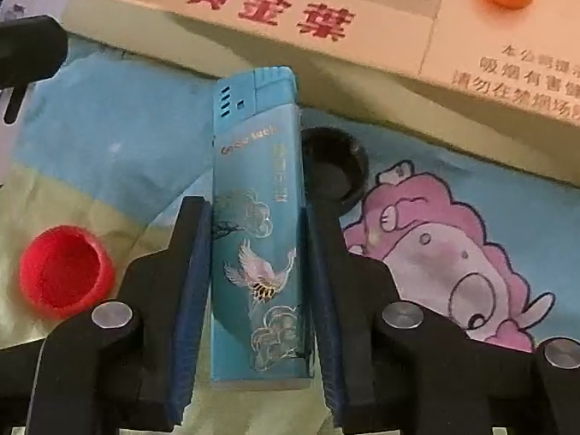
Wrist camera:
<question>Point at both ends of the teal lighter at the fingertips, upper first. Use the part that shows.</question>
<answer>(257,67) and (257,386)</answer>
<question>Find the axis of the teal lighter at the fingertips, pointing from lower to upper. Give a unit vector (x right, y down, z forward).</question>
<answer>(-0.03, -0.94, 0.35)</answer>
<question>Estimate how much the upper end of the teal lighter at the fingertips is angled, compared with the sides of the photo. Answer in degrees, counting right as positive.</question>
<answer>0</answer>
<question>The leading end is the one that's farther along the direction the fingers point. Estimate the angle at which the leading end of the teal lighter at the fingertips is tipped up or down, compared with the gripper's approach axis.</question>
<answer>39 deg up</answer>
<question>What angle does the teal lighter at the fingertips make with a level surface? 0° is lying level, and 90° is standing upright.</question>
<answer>5 deg</answer>
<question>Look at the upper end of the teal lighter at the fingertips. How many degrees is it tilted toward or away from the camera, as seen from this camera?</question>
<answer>22 deg away</answer>
